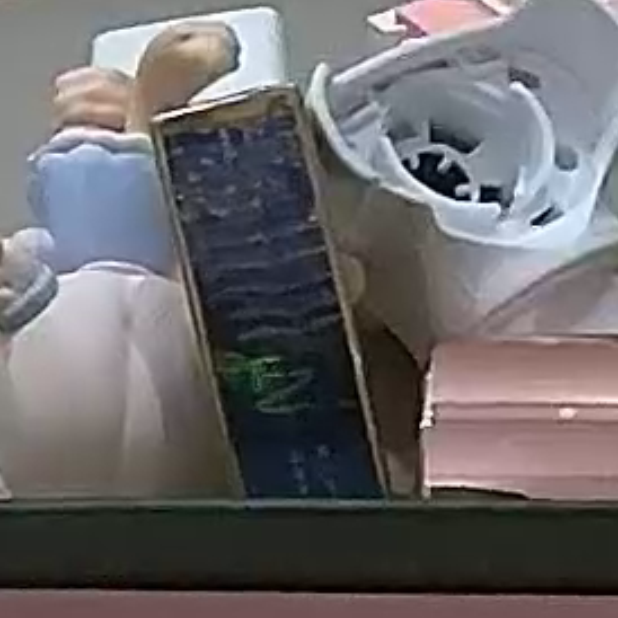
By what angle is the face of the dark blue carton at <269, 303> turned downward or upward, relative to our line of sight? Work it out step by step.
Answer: Normal (right, down, forward): x=-0.05, y=-0.04, z=-1.00
Result: 3 degrees up
